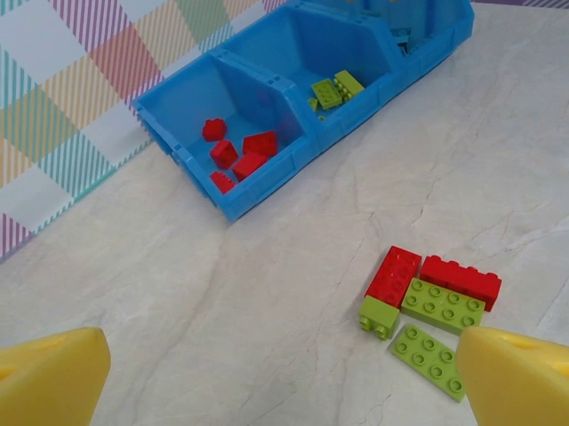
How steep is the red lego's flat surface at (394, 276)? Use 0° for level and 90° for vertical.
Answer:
1 deg.
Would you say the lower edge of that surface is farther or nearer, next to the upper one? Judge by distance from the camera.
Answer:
Nearer.
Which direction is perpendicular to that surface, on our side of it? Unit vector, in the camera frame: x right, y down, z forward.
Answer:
x=-0.25, y=-0.59, z=-0.77
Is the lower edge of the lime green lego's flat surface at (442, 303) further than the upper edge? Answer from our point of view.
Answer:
No.
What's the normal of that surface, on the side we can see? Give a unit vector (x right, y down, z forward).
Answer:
x=-0.28, y=-0.57, z=-0.77
